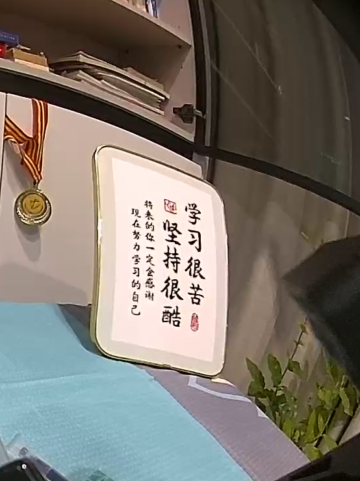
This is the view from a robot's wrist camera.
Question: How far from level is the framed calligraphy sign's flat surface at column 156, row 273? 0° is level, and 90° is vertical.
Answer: 64°.

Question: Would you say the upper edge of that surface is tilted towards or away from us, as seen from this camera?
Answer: Away from us.

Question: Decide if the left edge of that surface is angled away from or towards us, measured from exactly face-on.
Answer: Towards us.

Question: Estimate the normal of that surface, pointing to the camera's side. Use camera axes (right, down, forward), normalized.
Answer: (0.59, -0.23, -0.77)

